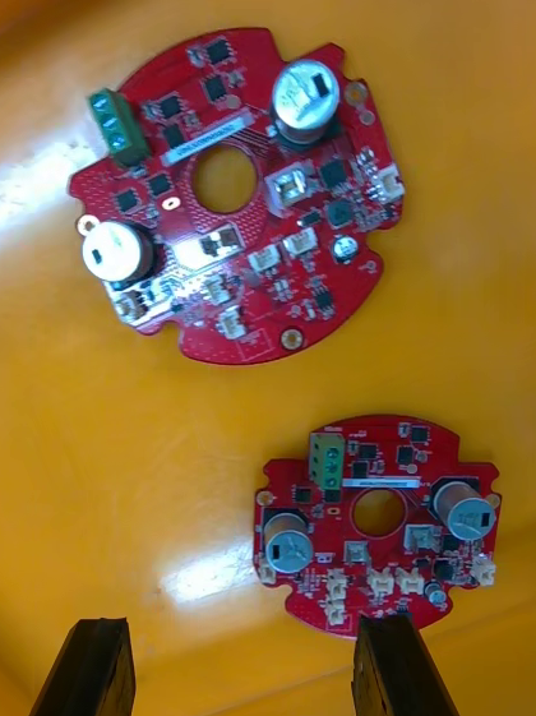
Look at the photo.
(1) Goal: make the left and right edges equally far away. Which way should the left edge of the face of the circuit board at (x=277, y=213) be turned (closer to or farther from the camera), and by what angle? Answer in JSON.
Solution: {"turn": "none", "degrees": 0}
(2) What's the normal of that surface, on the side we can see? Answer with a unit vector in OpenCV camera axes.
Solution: x=-0.03, y=0.15, z=-0.99
